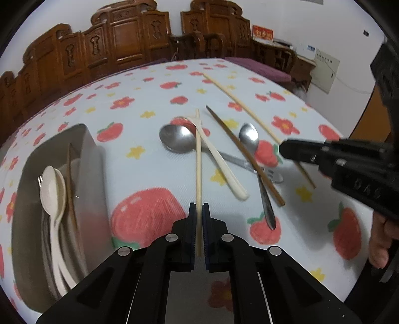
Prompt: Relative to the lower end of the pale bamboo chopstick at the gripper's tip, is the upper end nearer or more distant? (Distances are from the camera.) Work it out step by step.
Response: Ends: upper 198,128; lower 199,256
Axis, lower to upper (right, down, forward): x=0.00, y=-0.74, z=0.67
Result: more distant

